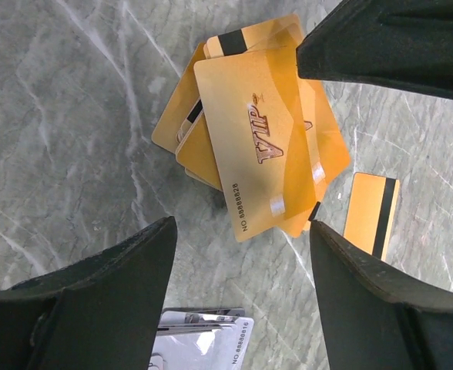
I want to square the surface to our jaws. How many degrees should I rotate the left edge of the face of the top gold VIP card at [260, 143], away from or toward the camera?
turn it 33 degrees away from the camera
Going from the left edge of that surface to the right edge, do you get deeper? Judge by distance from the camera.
yes
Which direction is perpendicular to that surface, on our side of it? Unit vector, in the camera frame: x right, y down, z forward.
(0.47, 0.14, -0.87)
